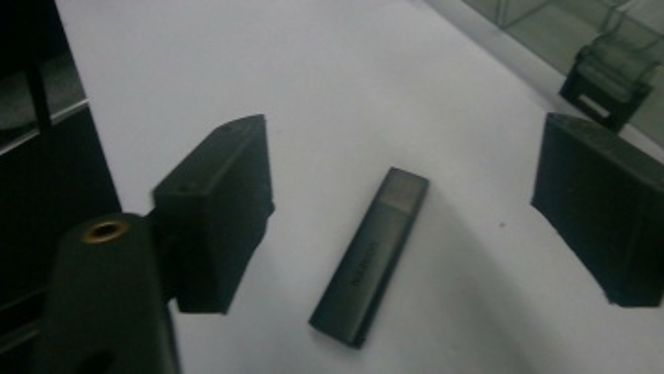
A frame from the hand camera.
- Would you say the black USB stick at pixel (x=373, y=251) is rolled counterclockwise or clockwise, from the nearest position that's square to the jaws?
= clockwise
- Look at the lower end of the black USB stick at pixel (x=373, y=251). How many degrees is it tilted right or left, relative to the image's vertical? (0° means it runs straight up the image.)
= 25° left
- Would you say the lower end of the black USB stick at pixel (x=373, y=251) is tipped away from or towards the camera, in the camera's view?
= towards the camera
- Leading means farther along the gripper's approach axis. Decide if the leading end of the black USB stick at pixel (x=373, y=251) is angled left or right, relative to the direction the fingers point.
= right
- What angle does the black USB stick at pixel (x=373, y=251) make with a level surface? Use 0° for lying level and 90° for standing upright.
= 3°
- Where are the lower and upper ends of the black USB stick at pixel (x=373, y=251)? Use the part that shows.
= (x=332, y=337) and (x=409, y=171)
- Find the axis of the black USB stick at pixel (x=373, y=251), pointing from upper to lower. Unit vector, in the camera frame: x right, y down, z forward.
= [-0.45, 0.81, -0.37]
